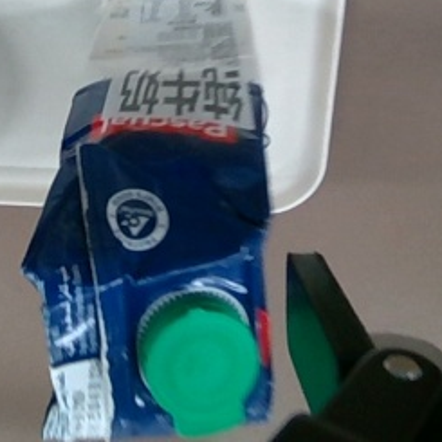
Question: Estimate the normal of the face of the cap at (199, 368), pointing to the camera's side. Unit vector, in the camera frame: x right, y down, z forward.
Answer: [0.19, 0.45, -0.87]

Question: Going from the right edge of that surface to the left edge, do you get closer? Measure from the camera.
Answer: Yes

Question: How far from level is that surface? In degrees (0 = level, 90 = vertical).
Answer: 14°

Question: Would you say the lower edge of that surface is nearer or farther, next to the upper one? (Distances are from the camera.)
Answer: Farther

